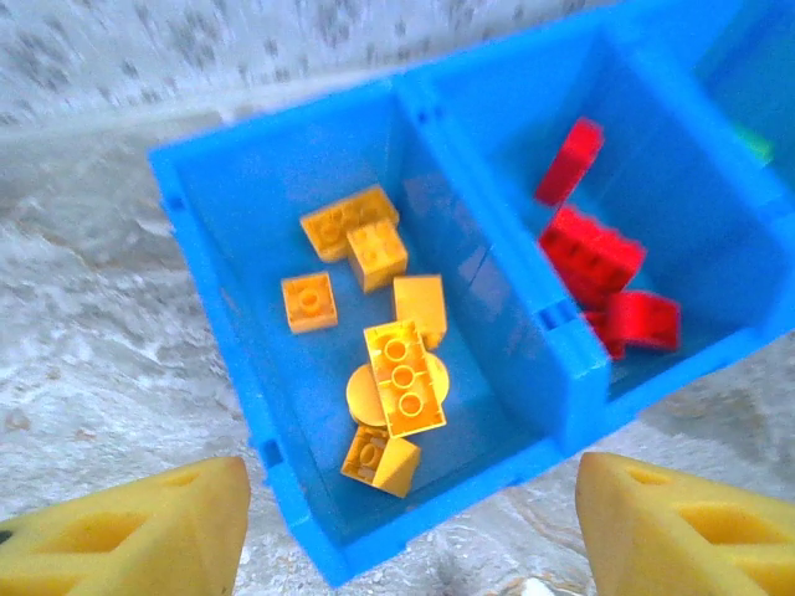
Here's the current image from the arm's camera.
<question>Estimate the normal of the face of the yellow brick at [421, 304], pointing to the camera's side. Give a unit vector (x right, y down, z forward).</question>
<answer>[0.04, -0.36, -0.93]</answer>
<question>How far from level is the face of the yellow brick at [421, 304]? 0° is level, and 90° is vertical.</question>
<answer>1°</answer>
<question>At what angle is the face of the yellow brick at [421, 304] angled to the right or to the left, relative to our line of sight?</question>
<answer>6° to the right</answer>
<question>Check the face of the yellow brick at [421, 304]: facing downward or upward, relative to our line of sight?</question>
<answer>upward</answer>
